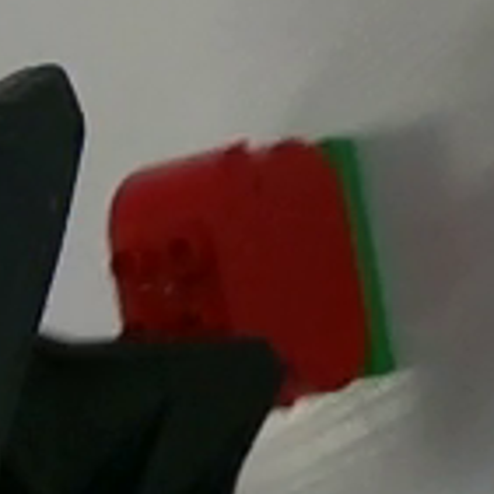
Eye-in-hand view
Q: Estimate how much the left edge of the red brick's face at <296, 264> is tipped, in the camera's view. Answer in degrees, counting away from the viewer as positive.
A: -50
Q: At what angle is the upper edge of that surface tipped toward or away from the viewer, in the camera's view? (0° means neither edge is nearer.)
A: away from the viewer by 5 degrees
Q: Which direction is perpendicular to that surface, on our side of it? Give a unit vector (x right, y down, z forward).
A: (0.74, -0.06, -0.66)
